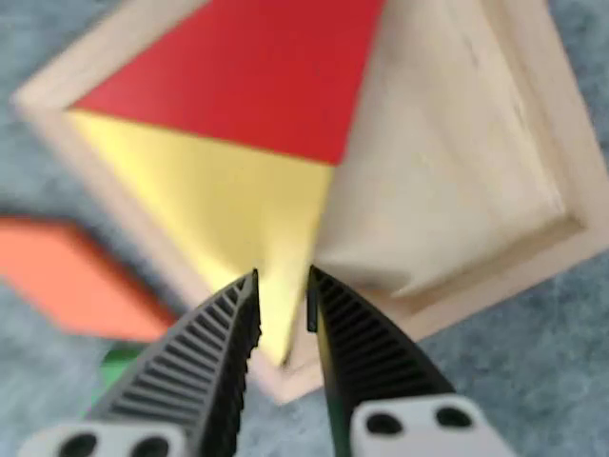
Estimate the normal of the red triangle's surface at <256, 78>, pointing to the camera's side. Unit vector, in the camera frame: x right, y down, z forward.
(0.00, 0.38, -0.93)
